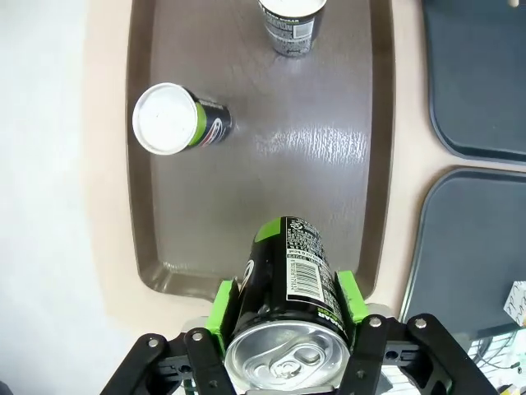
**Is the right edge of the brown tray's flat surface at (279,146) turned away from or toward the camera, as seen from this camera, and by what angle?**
Toward by 2°

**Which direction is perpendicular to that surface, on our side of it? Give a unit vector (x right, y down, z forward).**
[-0.08, 0.24, -0.97]

